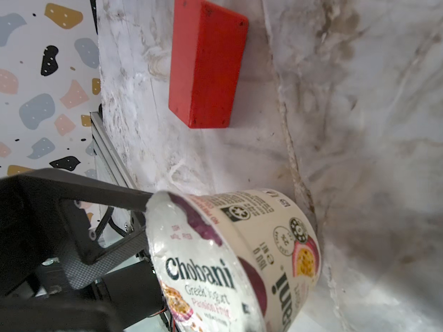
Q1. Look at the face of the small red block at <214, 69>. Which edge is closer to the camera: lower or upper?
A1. Upper.

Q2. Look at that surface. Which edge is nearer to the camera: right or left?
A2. Left.

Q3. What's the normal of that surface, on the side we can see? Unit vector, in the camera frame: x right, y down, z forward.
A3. (0.52, 0.51, -0.69)

